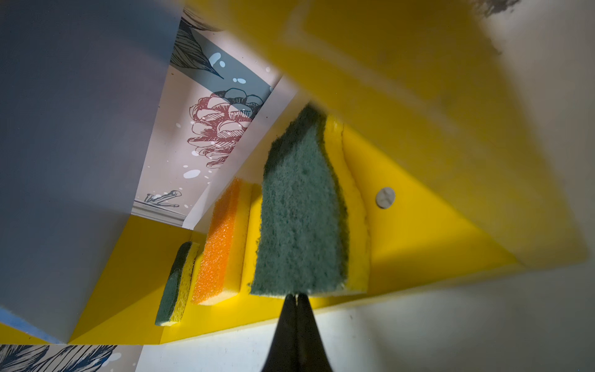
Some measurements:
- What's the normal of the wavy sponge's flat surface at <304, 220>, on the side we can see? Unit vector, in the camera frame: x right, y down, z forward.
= (-0.75, -0.33, -0.58)
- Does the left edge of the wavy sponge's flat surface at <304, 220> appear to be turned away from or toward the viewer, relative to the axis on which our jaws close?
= away from the viewer
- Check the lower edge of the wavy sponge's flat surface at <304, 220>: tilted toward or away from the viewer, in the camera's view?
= toward the viewer
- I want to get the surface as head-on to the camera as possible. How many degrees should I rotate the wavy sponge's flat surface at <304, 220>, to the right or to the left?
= turn it 48 deg to the right
